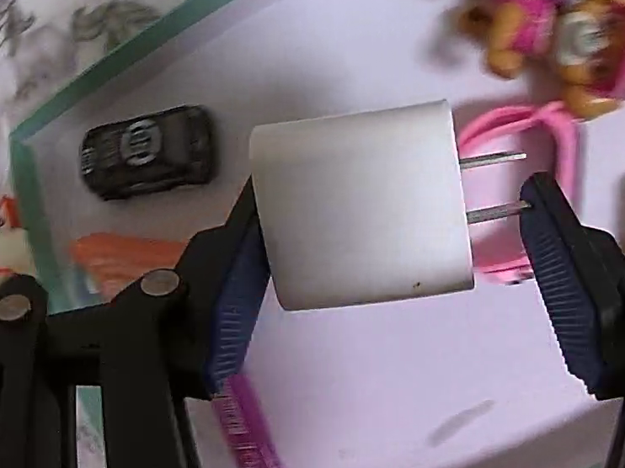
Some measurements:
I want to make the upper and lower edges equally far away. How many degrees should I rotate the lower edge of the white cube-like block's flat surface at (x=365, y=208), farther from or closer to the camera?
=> Turn it closer to the camera by 8°.
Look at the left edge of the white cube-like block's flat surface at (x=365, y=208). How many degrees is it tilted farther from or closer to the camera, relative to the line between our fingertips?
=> Farther by 2°.
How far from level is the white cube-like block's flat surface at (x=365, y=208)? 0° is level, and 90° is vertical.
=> 12°.
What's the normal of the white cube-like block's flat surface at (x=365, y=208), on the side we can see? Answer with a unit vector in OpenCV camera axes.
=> (-0.20, 0.19, -0.96)
